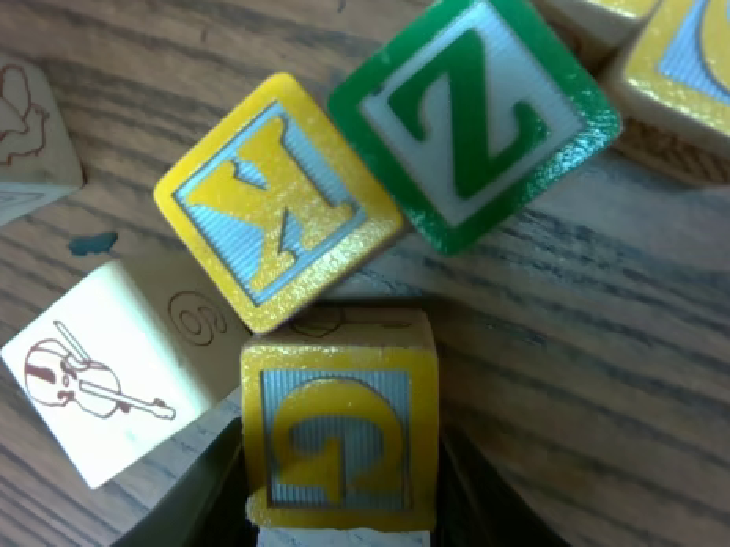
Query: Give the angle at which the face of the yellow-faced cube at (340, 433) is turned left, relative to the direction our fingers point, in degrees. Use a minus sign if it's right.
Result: 5
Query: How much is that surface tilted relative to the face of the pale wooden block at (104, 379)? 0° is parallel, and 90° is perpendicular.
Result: 5 degrees.
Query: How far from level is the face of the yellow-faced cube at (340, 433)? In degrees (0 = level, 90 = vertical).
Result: 6 degrees.
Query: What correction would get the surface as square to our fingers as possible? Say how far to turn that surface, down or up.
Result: Turn it down by 18 degrees.
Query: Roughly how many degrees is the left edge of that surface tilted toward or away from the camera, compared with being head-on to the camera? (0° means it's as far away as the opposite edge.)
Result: Away by 6 degrees.
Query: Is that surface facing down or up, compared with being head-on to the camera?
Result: Down.
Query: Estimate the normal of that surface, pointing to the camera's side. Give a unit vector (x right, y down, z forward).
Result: (-0.05, 0.13, -0.99)
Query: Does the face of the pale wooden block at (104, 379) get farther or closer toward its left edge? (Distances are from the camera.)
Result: Farther.
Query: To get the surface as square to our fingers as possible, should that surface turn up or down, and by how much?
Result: Turn it down by 20 degrees.
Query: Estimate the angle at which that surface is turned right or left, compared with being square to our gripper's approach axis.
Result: Left by 11 degrees.
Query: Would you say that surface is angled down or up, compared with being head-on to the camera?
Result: Down.
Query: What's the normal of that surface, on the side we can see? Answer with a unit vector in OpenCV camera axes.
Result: (-0.14, 0.10, -0.98)
